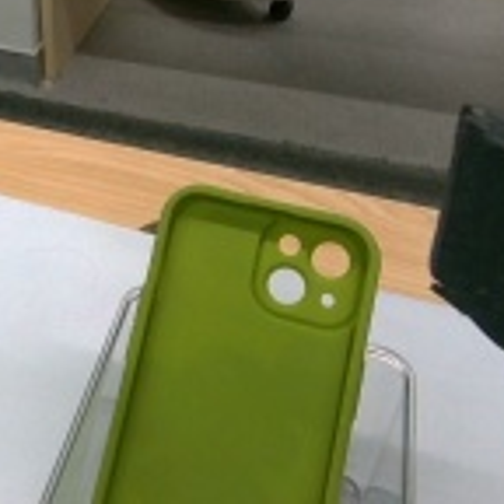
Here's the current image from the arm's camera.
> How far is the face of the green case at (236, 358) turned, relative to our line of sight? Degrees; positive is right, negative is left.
2
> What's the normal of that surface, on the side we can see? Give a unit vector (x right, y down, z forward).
[0.05, -0.16, -0.99]
